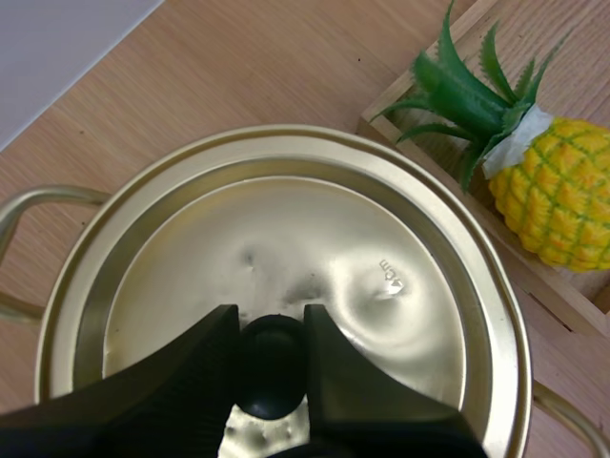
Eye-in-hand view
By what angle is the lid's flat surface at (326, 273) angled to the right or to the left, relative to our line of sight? To the left by 2°.
